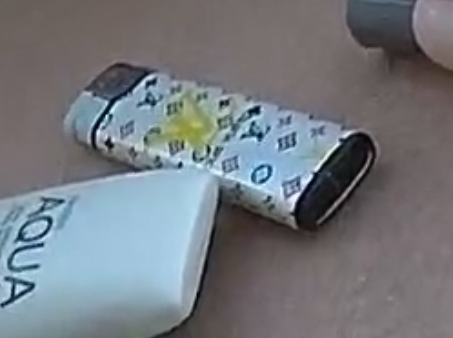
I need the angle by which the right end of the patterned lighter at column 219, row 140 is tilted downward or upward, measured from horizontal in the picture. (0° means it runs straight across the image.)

21 degrees downward

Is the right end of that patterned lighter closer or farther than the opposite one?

closer

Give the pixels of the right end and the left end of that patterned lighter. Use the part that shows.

column 360, row 198 and column 76, row 89

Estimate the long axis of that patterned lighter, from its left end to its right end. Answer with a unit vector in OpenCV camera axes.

x=0.61, y=0.27, z=-0.74

